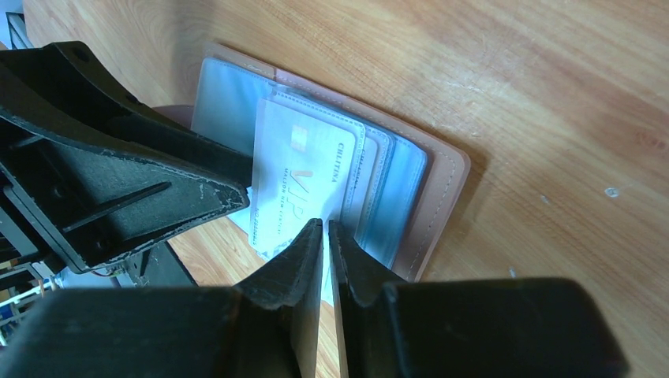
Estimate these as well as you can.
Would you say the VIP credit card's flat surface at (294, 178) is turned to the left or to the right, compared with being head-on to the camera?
left
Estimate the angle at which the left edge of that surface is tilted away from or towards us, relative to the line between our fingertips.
34° away
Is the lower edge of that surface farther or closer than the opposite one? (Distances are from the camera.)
farther
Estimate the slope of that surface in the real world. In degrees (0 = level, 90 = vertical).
5°
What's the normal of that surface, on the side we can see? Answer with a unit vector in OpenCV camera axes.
(-0.56, 0.29, -0.78)
